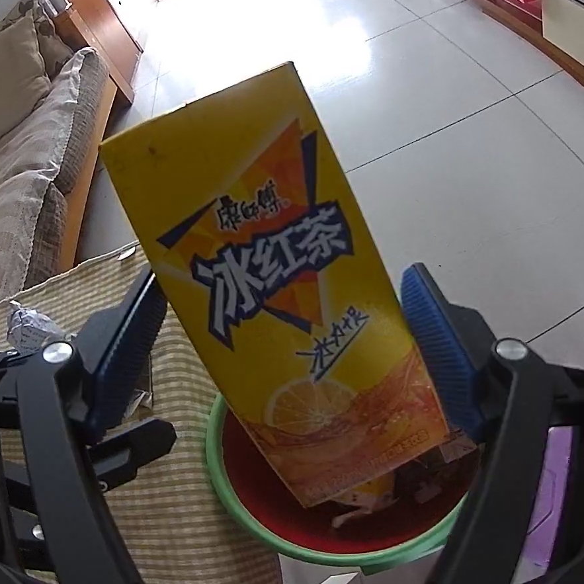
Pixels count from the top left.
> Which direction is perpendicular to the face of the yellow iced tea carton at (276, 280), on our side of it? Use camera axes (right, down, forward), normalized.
x=0.16, y=0.31, z=-0.94
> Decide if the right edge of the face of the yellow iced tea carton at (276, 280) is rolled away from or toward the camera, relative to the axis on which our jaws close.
Away.
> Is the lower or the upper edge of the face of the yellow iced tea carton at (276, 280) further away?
Lower.
